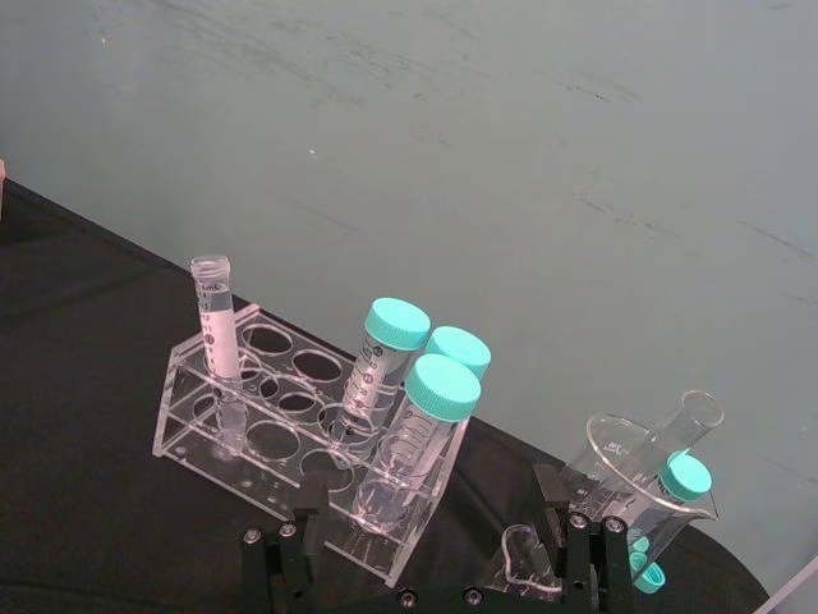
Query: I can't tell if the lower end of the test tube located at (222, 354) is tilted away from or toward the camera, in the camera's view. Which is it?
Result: Away from the camera
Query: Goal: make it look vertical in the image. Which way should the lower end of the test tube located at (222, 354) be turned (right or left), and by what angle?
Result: Turn it left by 8°
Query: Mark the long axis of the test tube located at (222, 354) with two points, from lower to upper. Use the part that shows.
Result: (236, 454) and (209, 255)
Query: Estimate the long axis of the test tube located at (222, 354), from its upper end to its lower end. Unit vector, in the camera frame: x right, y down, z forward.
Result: [-0.01, 0.94, 0.35]
